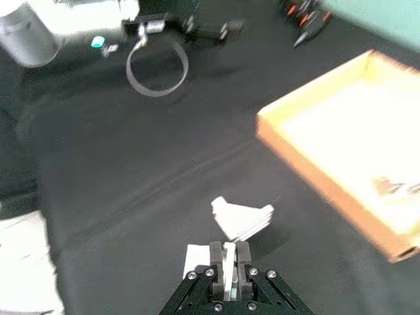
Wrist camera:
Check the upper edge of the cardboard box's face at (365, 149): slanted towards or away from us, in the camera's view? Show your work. Normal (right, down, forward): [-0.07, -0.60, -0.80]
Result: Away from us
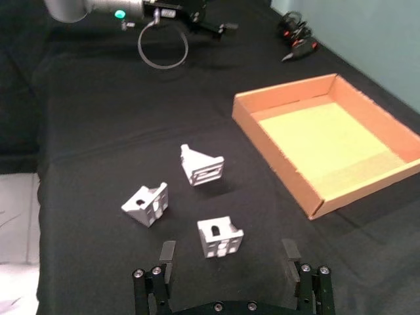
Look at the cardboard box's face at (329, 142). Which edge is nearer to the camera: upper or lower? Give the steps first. Normal (right, down, forward): [0.08, -0.65, -0.76]
Result: The lower edge
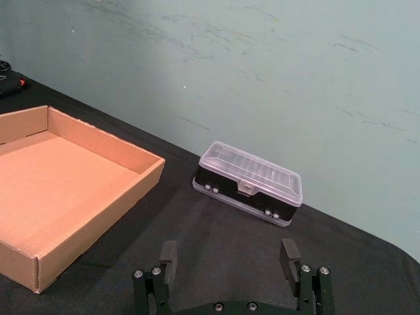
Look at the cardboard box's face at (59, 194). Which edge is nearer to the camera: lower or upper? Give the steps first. Normal (right, down, forward): [0.32, -0.84, -0.44]
Result: The lower edge
